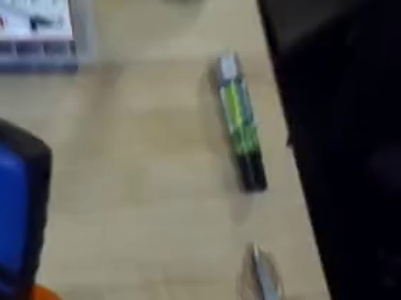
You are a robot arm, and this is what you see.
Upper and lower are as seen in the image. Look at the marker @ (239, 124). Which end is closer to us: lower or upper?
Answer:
lower
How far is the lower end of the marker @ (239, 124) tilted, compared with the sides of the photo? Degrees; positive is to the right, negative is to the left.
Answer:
15
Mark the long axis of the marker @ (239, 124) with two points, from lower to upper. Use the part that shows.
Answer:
(257, 192) and (221, 55)
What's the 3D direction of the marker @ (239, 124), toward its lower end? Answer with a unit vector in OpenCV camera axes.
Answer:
(0.24, 0.93, -0.28)
